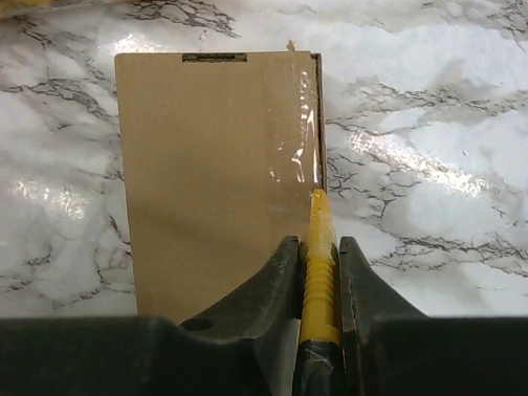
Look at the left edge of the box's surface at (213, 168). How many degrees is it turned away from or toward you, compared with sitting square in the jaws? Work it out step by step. Normal (right, down, forward): x=-0.10, y=0.17, z=-0.98
Line between the fingertips: x=0.98, y=-0.01, z=-0.18
Result: 4 degrees toward.
